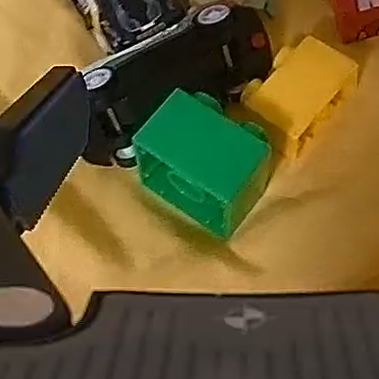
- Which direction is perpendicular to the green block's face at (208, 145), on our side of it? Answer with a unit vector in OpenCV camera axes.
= x=-0.01, y=-0.34, z=-0.94
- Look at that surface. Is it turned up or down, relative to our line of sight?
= Up.
